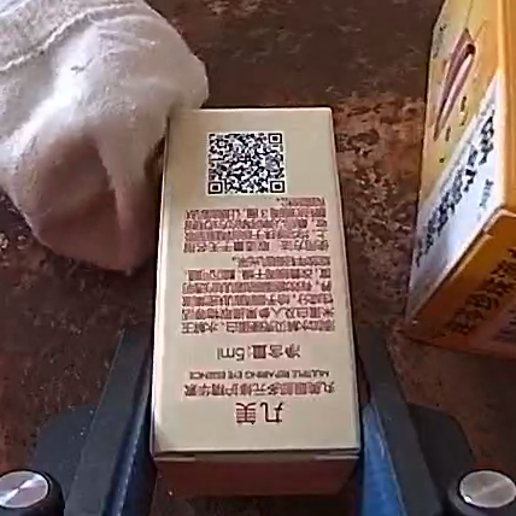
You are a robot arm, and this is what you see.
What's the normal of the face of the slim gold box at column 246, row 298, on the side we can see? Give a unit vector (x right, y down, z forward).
[-0.01, -0.48, -0.87]

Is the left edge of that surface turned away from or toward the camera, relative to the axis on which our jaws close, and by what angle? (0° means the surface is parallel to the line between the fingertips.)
1 deg away

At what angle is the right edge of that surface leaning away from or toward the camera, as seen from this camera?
1 deg toward

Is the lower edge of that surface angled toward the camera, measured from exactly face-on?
yes

